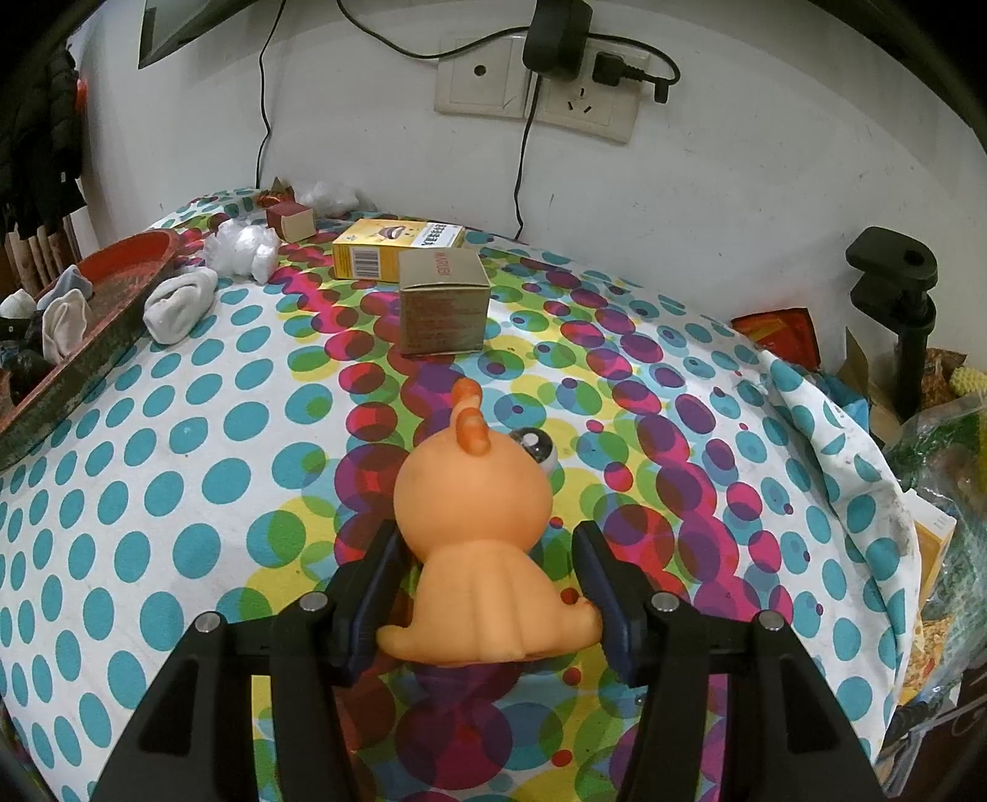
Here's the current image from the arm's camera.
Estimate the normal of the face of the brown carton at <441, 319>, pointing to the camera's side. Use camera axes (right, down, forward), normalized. (0.19, 0.75, -0.64)
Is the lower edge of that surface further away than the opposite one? Yes.
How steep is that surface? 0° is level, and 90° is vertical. 87°.
